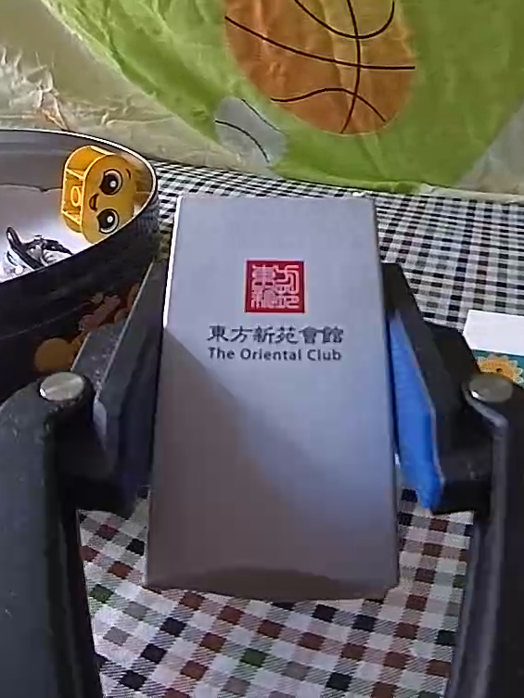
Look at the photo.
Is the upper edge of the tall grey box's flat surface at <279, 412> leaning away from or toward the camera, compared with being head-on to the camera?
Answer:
away from the camera
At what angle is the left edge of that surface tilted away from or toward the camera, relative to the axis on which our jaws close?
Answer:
2 degrees away from the camera
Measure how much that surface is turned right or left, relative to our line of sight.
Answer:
1 degree left
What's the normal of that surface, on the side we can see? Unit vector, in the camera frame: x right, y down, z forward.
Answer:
[-0.04, -0.29, -0.96]
